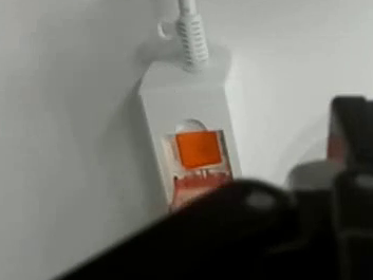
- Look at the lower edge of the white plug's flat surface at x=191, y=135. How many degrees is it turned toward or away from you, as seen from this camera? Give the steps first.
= Normal (right, down, forward): [-0.22, 0.53, -0.82]
Result: 32° away.
